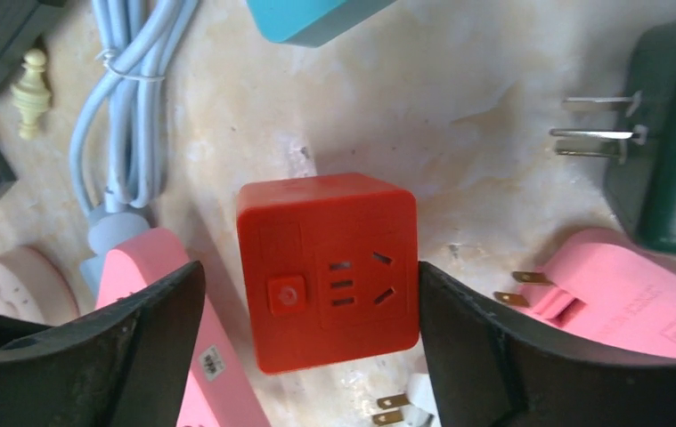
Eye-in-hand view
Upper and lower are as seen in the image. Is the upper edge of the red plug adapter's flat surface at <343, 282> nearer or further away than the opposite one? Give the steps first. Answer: Normal (right, down, forward): x=0.24, y=0.19, z=-0.95
Result: Nearer
